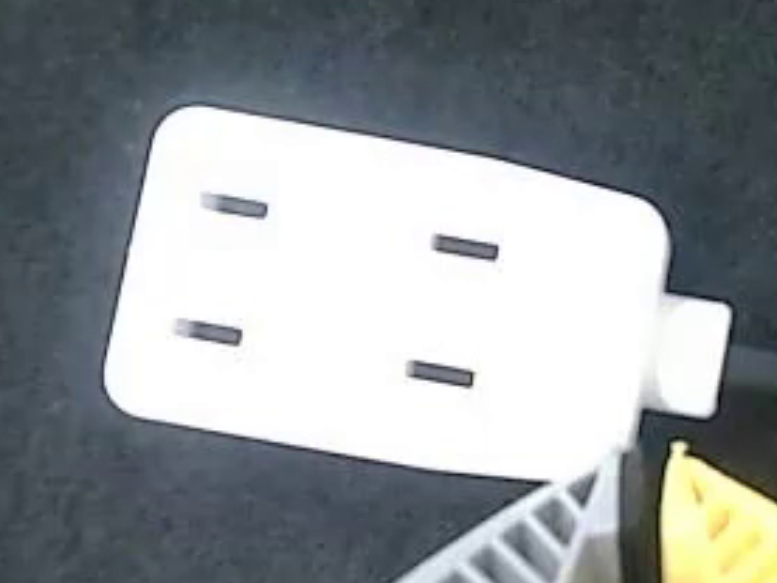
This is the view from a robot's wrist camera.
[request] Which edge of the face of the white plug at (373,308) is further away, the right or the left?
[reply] the left edge
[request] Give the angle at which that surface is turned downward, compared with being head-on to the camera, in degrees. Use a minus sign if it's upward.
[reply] -4
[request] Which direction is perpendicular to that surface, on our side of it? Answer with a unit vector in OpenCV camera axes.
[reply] (-0.25, -0.08, -0.97)
